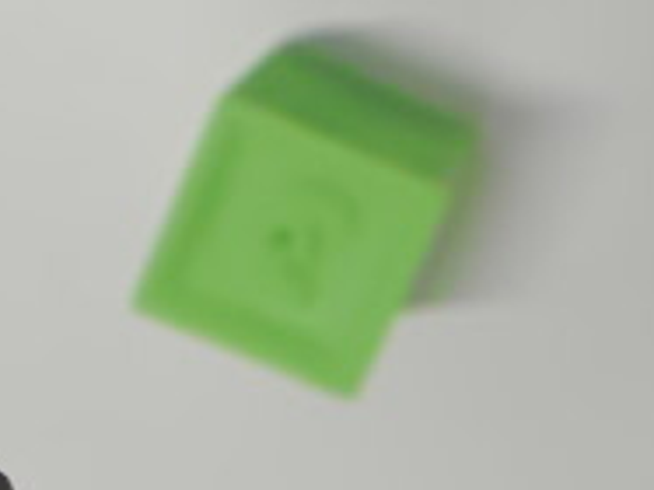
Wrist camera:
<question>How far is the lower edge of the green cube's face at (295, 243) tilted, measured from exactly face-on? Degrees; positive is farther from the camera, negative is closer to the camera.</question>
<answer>19</answer>
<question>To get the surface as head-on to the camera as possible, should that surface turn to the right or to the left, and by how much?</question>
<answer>turn it right by 13°</answer>
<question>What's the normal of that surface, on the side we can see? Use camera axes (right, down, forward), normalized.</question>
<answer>(-0.20, 0.31, -0.93)</answer>
